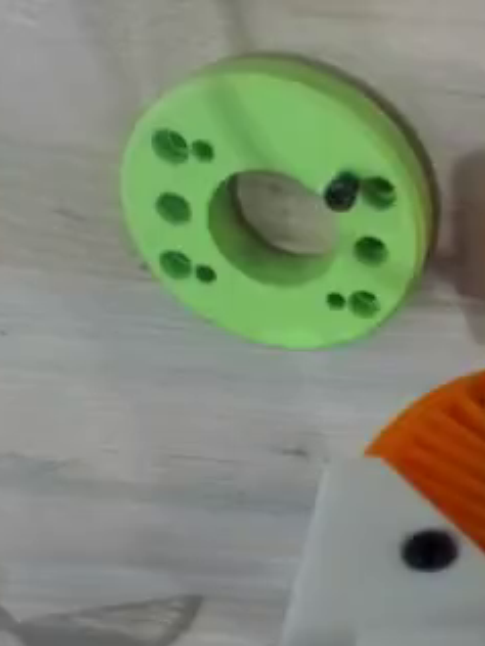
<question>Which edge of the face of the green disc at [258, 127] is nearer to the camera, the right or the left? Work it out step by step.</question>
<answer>Normal (right, down, forward): [-0.31, 0.55, -0.77]
Result: the right edge</answer>
